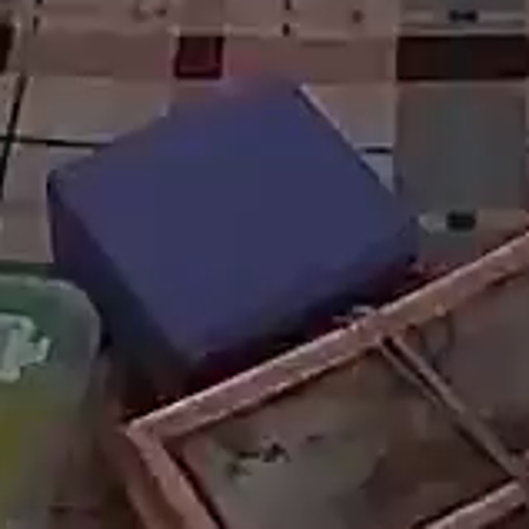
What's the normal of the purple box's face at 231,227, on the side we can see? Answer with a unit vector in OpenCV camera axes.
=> x=0.04, y=-0.53, z=-0.85
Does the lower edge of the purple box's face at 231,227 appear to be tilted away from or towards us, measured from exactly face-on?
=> Towards us
